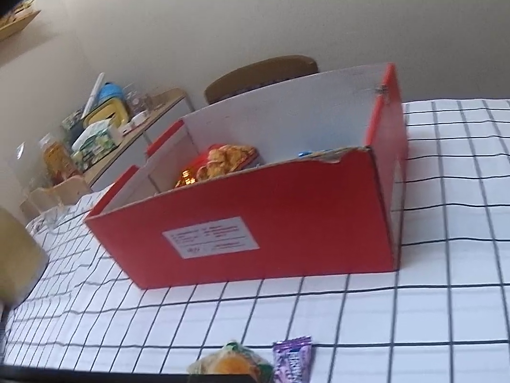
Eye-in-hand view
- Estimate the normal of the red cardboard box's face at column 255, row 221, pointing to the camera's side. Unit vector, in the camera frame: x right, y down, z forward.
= (-0.30, 0.63, -0.72)
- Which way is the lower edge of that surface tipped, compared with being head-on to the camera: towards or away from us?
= Away
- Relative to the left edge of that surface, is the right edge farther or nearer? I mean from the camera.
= Nearer
